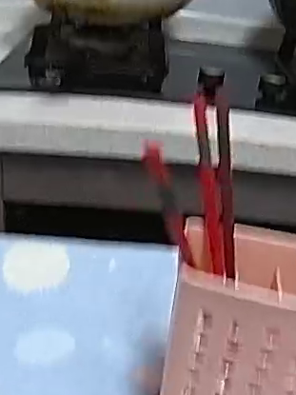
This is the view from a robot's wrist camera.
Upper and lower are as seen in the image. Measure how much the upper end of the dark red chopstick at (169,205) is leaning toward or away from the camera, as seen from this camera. Toward by 41°.
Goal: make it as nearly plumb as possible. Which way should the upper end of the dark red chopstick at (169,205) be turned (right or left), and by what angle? Turn it right by 20°.
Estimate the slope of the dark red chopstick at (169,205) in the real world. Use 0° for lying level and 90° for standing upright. 66°.
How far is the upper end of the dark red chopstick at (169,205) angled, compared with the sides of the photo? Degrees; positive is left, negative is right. 17
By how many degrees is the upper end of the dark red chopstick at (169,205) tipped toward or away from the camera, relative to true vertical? Toward by 15°.
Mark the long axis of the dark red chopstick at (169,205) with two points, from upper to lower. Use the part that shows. (149,141) and (189,270)
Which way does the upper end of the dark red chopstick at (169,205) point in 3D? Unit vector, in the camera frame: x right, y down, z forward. x=-0.25, y=-0.74, z=-0.62
